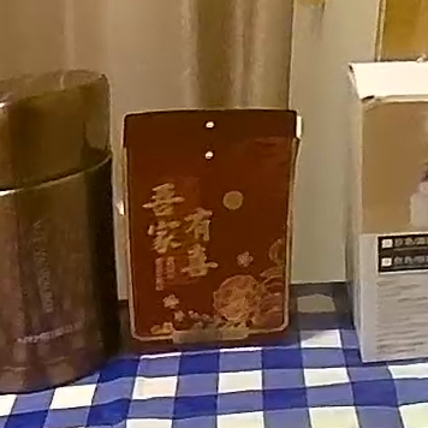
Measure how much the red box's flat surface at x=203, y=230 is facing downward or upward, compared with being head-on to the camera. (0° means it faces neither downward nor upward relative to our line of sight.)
19° down
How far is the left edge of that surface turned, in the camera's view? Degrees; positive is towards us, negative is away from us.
-2
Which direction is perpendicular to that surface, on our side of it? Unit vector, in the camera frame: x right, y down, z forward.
(-0.03, 0.31, -0.95)
